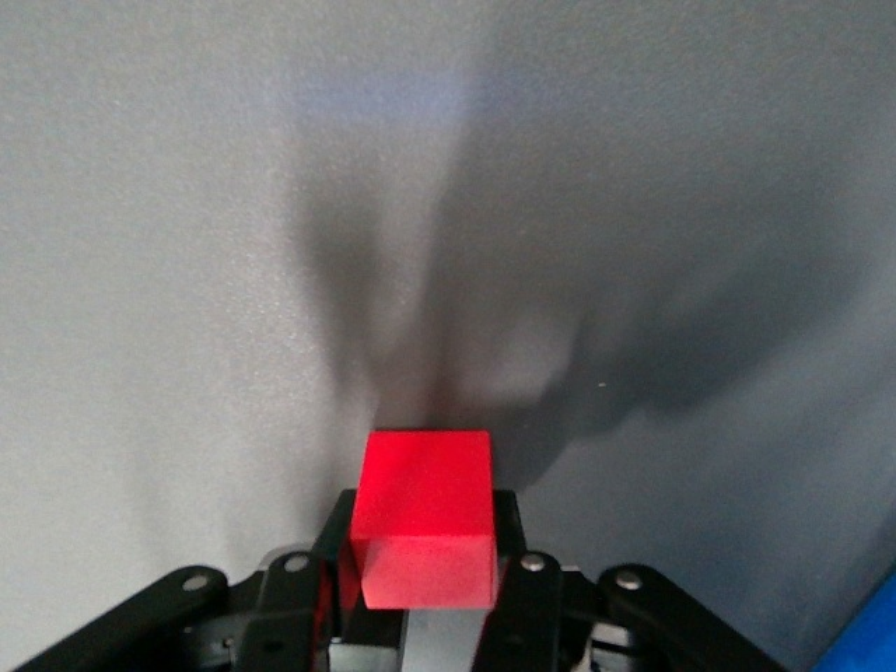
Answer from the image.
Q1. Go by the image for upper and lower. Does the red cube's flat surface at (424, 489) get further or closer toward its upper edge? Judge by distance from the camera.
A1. Further.

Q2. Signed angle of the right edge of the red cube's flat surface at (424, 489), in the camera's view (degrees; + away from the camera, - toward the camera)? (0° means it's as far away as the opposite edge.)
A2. -4

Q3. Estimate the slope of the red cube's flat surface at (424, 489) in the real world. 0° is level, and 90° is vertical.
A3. 85 degrees.

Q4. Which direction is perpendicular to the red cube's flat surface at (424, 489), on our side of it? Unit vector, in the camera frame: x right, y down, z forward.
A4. [-0.03, -0.82, -0.57]

